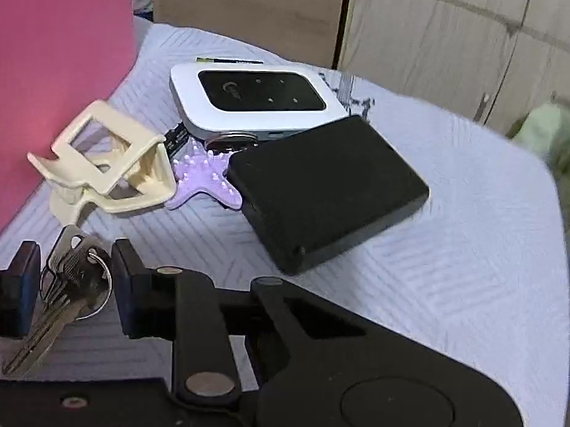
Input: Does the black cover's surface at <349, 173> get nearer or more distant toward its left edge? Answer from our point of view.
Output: Nearer.
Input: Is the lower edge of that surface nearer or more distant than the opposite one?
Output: Nearer.
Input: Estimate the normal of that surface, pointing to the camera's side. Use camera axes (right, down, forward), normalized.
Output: (0.24, -0.58, -0.78)
